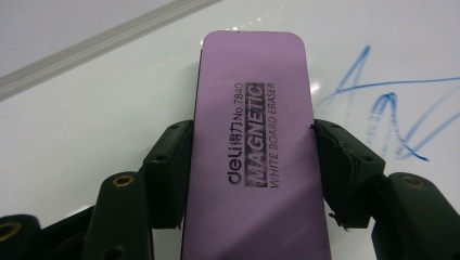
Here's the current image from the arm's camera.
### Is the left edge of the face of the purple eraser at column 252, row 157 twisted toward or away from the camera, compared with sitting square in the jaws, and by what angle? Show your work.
Normal (right, down, forward): (0.01, -0.37, -0.93)
Line between the fingertips: (1.00, 0.00, 0.00)
Result: toward the camera by 1 degree

